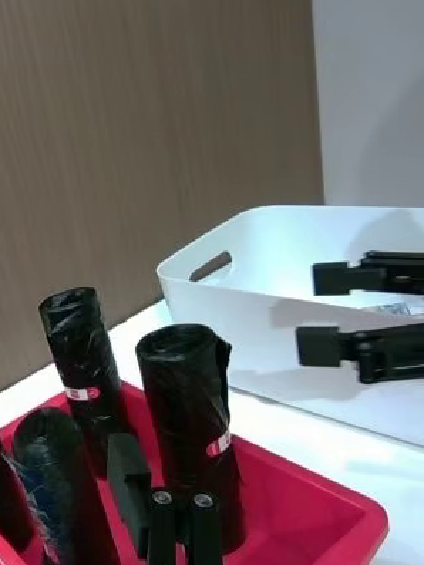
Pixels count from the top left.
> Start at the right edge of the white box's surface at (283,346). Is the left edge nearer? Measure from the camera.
no
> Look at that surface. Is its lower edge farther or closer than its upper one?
farther
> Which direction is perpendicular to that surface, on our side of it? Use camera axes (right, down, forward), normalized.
[-0.56, 0.50, -0.66]
